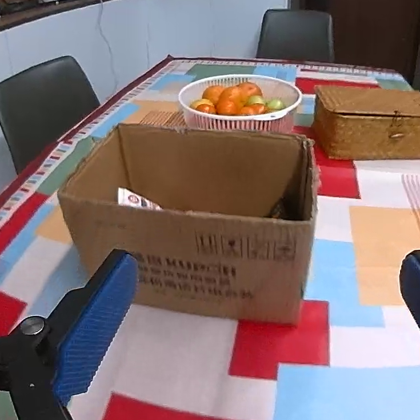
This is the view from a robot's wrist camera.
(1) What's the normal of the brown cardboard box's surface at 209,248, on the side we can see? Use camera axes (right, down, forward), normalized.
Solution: (-0.22, 0.64, -0.73)
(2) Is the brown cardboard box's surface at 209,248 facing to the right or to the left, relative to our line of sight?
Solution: Left
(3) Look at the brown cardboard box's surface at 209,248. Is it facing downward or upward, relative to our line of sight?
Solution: Down
